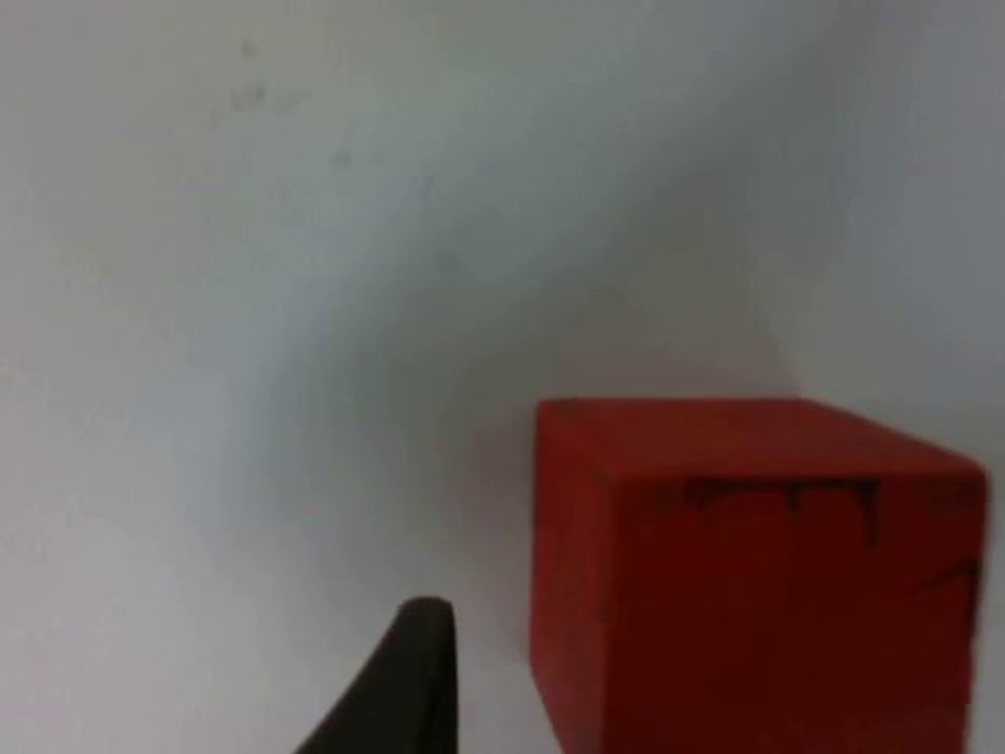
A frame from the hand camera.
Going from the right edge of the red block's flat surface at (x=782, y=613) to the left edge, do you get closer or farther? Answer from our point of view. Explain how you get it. Normal (right, down, forward): x=0.16, y=0.11, z=-0.98
Result: closer
